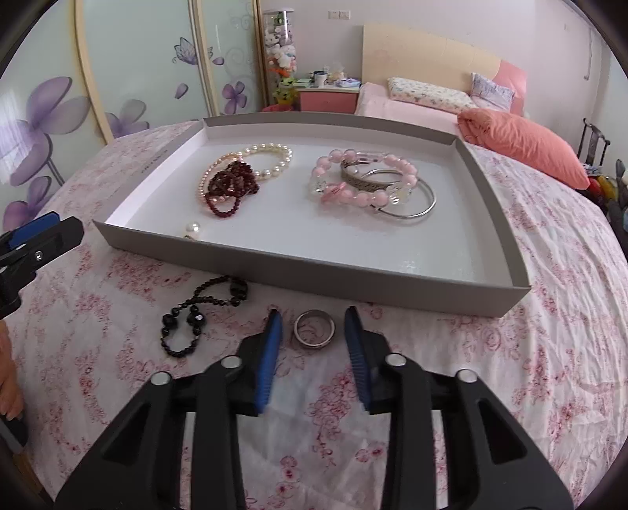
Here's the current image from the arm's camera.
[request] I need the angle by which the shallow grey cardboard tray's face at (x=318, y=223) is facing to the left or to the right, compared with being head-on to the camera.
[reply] Left by 2°.
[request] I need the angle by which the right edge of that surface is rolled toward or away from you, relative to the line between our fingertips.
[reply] Toward by 2°.
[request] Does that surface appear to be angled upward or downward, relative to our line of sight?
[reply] Up.
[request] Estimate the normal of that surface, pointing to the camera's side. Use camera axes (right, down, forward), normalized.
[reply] x=-0.04, y=-0.61, z=-0.79
